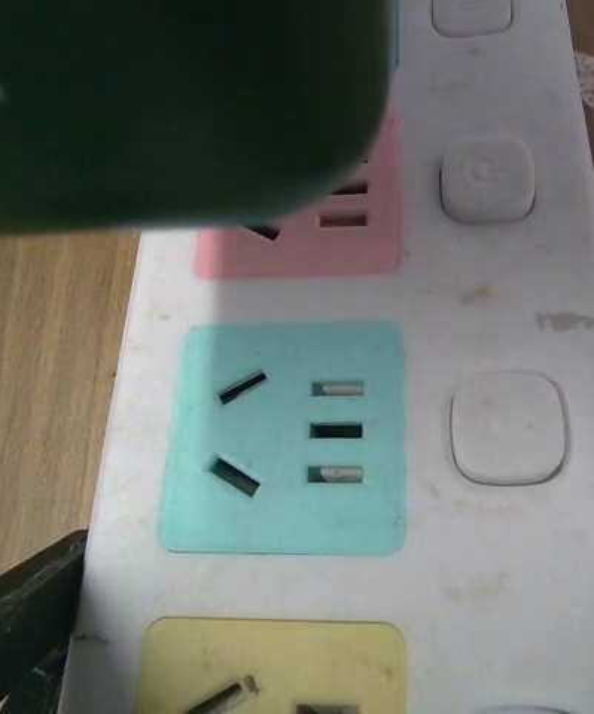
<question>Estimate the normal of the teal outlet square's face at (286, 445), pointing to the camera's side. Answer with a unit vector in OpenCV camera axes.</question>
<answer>[-0.21, -0.39, -0.90]</answer>
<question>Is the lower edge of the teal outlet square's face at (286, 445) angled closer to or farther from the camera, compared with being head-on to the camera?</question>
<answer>Closer.</answer>
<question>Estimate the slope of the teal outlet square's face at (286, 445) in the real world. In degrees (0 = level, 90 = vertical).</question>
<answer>1°.</answer>
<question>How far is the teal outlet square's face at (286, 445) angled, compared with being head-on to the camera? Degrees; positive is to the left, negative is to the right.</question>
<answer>14</answer>
